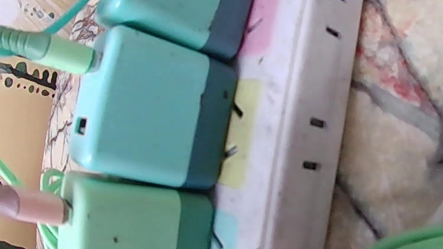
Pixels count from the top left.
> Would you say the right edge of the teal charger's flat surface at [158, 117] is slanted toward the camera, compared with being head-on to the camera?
Nope.
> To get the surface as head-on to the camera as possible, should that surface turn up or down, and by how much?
Turn it 3° up.
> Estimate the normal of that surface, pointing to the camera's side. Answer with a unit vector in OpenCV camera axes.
x=0.54, y=0.06, z=-0.84
